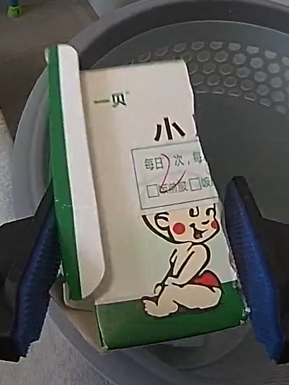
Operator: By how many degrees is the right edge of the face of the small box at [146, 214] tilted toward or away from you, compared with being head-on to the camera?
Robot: 5° away
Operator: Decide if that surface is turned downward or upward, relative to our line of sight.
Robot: up
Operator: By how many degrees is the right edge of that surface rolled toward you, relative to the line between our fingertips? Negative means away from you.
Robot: -4
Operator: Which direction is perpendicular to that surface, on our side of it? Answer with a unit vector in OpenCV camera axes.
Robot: [0.07, -0.37, -0.92]
